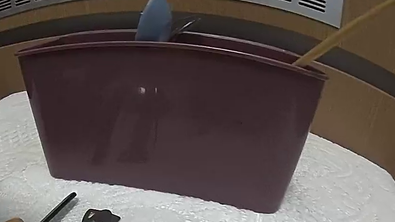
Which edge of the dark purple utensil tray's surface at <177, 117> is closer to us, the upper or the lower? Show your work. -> Normal (right, down, forward): x=-0.12, y=0.35, z=-0.93
Result: Upper
